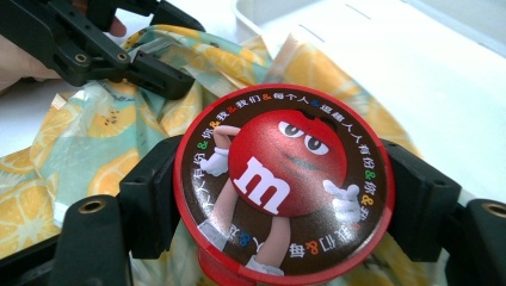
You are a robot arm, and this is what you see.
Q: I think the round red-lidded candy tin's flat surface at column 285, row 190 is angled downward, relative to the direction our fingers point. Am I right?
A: no
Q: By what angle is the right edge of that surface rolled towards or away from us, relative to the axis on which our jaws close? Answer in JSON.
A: {"direction": "none", "degrees": 0}
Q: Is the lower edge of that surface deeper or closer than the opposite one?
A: closer
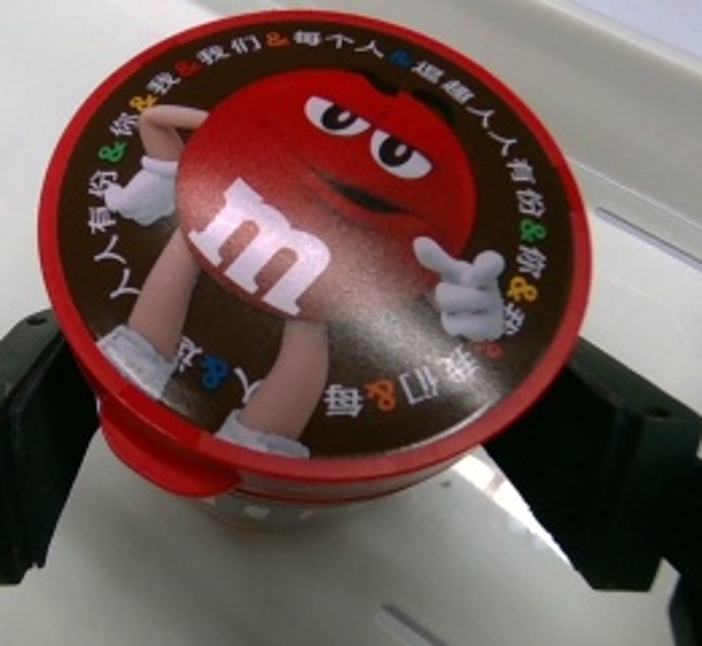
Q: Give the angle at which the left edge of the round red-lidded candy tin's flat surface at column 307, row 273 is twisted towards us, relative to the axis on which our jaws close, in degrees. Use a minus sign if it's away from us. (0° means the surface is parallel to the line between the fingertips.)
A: 1
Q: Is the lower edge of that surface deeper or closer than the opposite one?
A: closer
